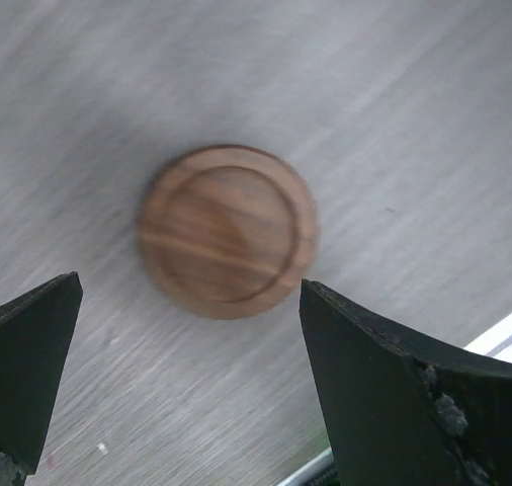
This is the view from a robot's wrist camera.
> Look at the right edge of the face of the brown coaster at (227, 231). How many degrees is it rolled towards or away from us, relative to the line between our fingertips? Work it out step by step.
Normal (right, down, forward): [0.19, 0.27, -0.94]
Line between the fingertips: [0.99, 0.01, 0.15]
Result: Away from us by 3 degrees
